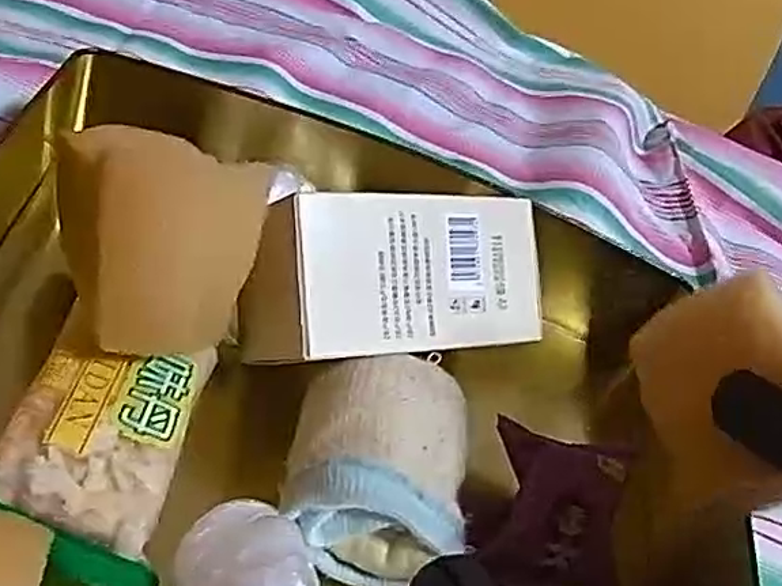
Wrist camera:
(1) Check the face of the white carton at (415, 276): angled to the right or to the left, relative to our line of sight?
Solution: to the right
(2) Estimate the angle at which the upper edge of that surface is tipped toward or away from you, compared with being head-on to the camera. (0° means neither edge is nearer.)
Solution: away from me by 5°
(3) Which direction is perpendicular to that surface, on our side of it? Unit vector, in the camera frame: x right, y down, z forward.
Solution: x=0.56, y=-0.05, z=-0.83
